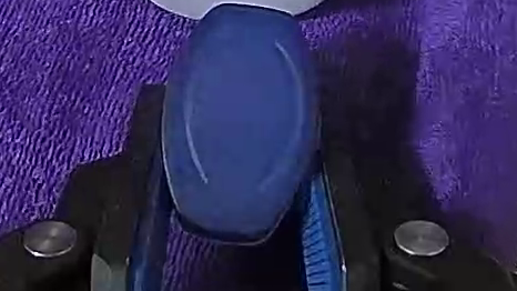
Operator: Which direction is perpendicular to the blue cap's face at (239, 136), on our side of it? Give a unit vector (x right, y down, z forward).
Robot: x=0.02, y=-0.27, z=-0.96
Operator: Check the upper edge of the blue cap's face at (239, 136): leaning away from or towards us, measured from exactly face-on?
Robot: Away
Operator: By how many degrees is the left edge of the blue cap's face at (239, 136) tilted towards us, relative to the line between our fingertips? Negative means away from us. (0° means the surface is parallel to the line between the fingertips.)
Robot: -1
